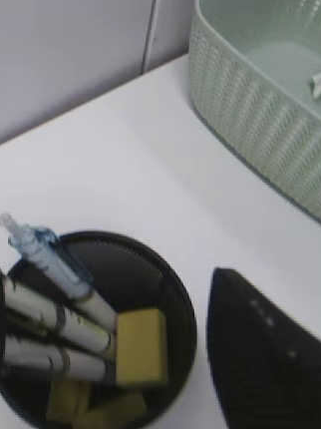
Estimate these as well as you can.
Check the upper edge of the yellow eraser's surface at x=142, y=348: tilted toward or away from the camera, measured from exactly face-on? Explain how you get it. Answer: Normal (right, down, forward): [-0.50, -0.44, -0.74]
Result: Away from the camera
